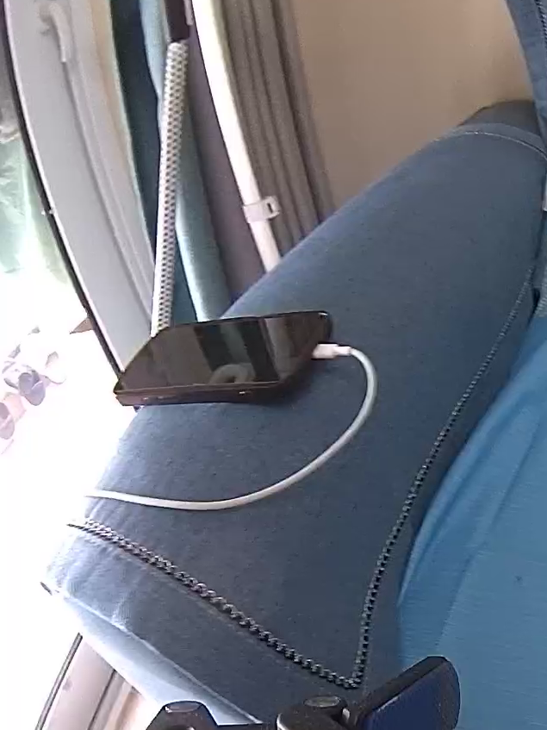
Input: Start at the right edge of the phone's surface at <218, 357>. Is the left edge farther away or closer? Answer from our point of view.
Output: farther away
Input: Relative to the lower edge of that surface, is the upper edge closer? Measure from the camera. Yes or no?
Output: no
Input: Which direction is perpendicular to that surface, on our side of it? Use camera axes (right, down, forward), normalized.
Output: (-0.34, -0.78, -0.52)
